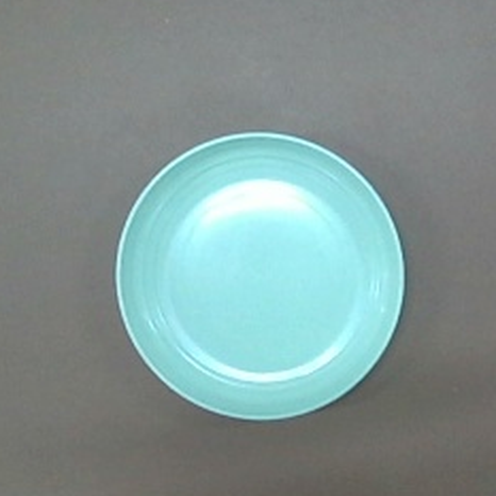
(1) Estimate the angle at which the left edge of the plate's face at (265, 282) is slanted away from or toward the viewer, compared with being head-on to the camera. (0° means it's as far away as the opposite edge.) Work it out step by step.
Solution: Normal (right, down, forward): [-0.09, 0.04, -1.00]
Result: 4 degrees away from the viewer
